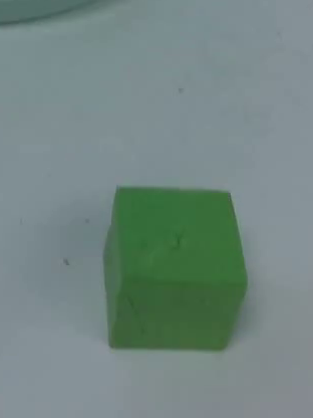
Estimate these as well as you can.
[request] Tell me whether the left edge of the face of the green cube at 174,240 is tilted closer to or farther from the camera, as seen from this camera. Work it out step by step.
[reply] Normal (right, down, forward): (0.15, -0.65, -0.74)
Result: closer
